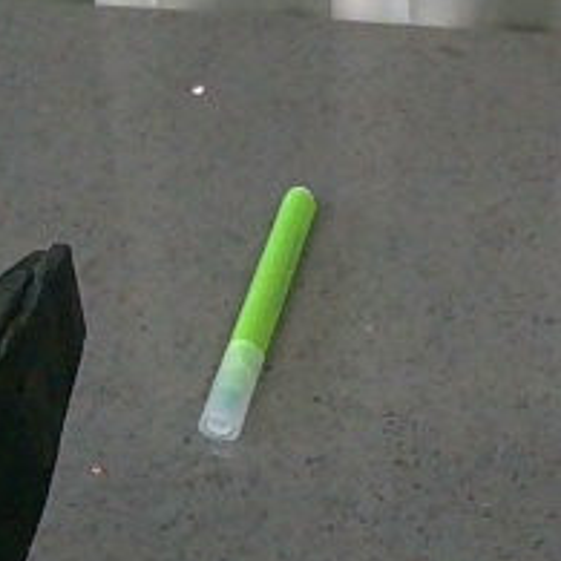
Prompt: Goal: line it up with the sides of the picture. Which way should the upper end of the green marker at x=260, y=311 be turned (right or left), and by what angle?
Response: Turn it left by 20 degrees

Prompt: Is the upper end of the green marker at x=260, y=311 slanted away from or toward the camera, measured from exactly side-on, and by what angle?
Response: Away from the camera by 42 degrees

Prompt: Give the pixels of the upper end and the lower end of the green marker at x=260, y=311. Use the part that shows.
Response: x=304, y=188 and x=214, y=439

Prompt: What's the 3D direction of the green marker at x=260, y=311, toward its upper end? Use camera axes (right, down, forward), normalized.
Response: x=0.24, y=-0.70, z=0.68

